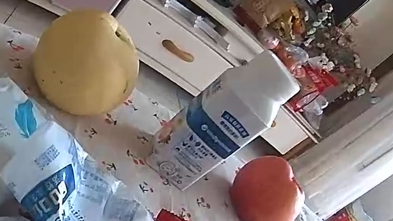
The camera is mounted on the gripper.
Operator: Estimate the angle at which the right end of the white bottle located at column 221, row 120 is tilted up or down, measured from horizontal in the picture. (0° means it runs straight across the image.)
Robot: Up by 38°
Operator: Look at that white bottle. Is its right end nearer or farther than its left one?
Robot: Nearer
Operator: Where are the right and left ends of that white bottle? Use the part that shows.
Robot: column 286, row 69 and column 154, row 172
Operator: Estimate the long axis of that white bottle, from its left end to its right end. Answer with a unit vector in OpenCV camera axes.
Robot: [0.74, -0.62, -0.27]
